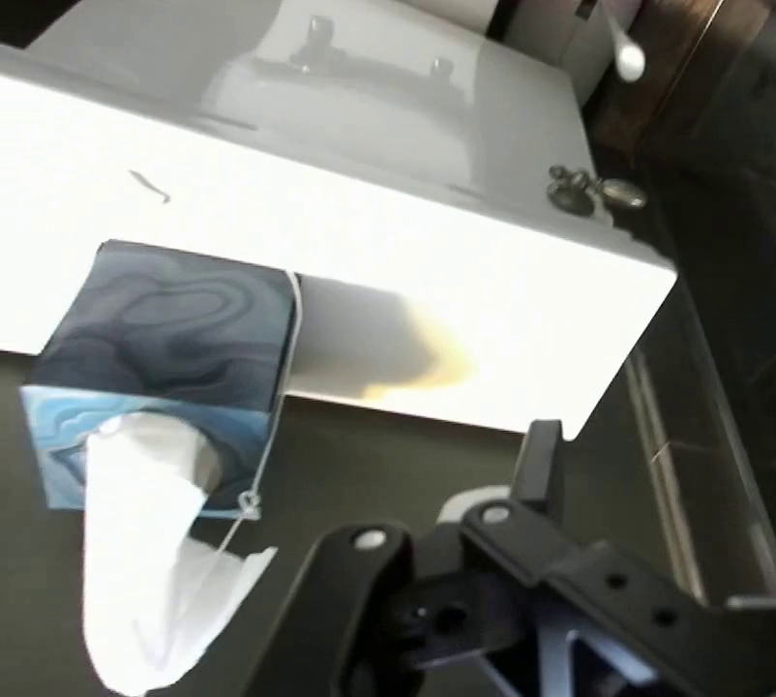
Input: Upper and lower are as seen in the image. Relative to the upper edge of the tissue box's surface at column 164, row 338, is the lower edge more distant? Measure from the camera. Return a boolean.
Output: false
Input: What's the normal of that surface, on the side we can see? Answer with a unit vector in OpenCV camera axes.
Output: x=0.21, y=-0.71, z=-0.68
